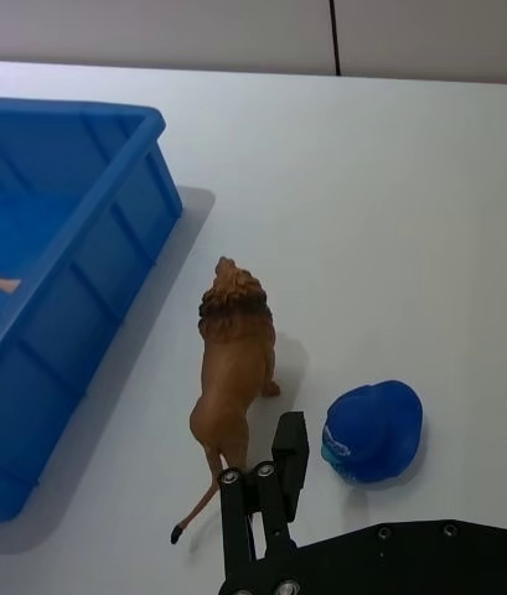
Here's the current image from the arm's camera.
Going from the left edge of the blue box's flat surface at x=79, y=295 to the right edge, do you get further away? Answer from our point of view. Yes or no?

Yes

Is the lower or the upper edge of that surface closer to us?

The upper edge

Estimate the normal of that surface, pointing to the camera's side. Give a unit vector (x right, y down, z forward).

[0.96, 0.13, -0.25]

